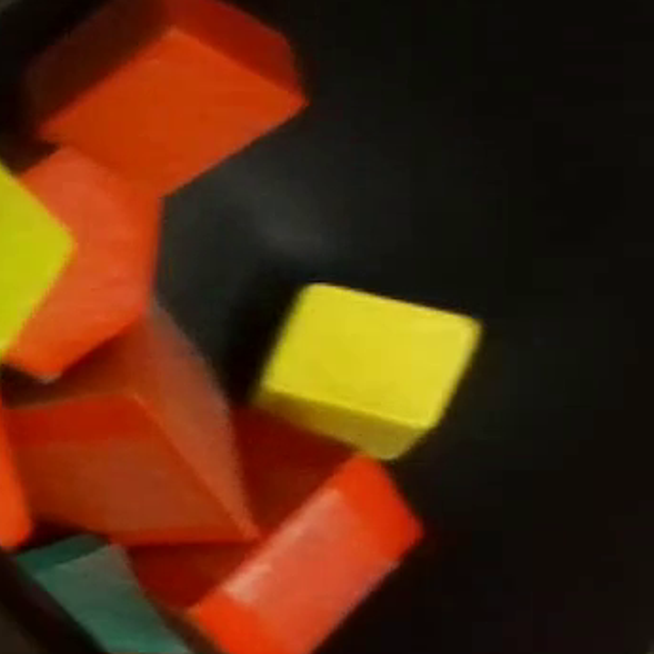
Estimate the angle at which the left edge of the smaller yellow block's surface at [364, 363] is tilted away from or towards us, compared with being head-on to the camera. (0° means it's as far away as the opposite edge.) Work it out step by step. Normal (right, down, forward): [0.08, -0.09, -0.99]
Result: 6° towards
